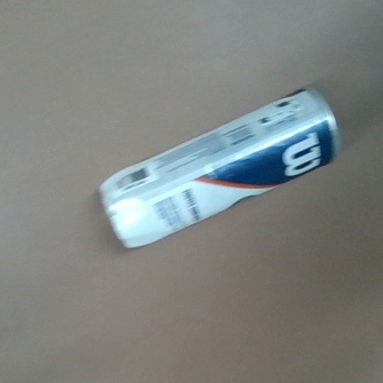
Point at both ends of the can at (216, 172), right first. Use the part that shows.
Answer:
(334, 116) and (111, 222)
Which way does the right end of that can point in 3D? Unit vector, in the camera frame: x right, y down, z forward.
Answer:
(0.90, -0.42, 0.08)
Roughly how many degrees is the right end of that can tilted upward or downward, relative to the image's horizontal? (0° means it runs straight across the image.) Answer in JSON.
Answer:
{"direction": "up", "degrees": 26}
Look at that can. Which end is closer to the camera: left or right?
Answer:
left
